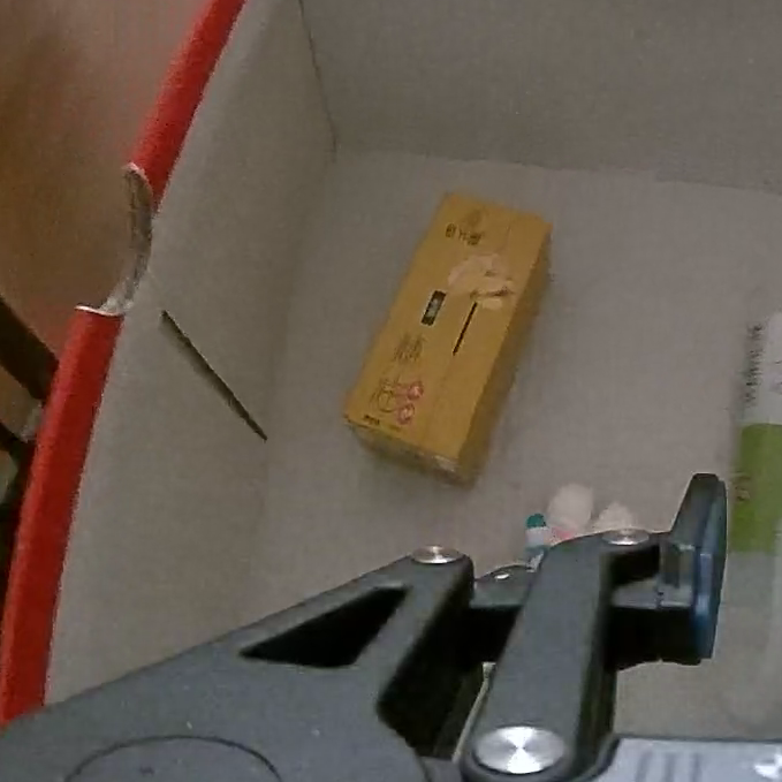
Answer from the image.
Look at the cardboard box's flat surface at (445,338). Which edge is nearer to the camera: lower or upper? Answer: lower
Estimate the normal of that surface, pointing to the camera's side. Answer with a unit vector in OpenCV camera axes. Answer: [-0.17, -0.32, -0.93]
